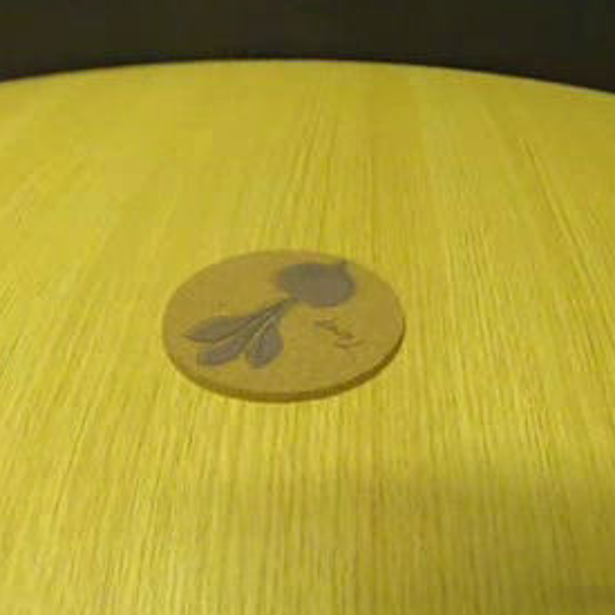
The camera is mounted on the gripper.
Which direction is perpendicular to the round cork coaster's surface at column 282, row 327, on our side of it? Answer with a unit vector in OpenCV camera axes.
(0.03, -0.78, -0.62)
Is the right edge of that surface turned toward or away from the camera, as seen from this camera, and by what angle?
1° away.
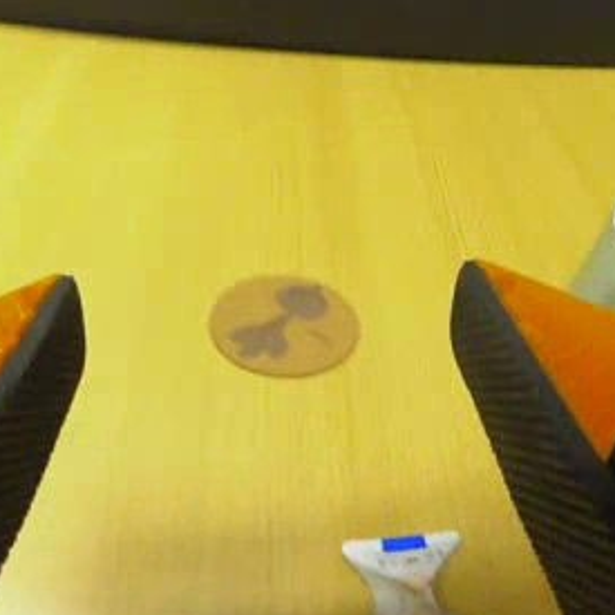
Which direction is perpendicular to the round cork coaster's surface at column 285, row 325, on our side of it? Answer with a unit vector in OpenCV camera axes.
(0.13, -0.62, -0.78)
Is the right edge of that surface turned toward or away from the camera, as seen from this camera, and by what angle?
8° away.
